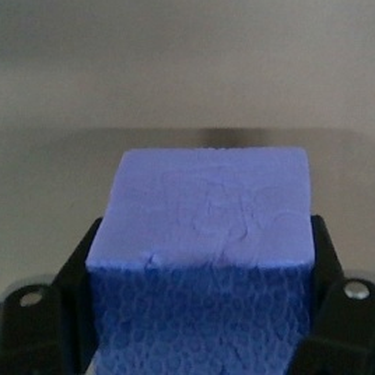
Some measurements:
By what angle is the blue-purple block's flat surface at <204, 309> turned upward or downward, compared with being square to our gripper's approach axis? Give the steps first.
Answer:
Normal (right, down, forward): (-0.13, 0.39, -0.91)
Fingers: (0.09, -0.37, 0.92)
Result: 1 deg downward.
